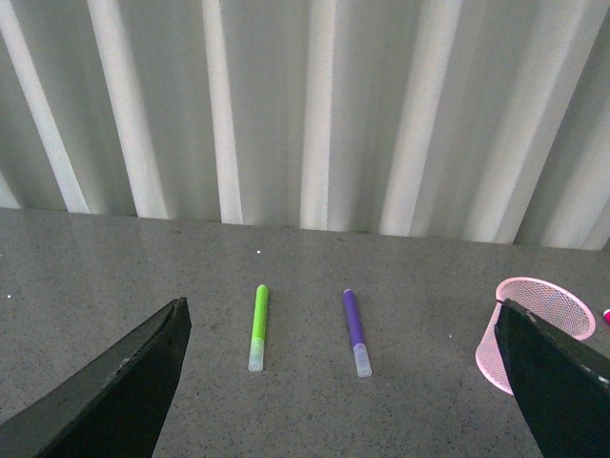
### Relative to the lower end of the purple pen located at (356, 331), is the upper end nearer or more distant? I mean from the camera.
More distant.

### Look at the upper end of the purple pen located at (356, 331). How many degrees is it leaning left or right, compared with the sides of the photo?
Left by 12°.

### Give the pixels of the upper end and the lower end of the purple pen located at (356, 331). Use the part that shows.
(347, 289) and (365, 376)

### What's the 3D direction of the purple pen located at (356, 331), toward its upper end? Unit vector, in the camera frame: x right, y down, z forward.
(-0.05, -0.56, 0.83)

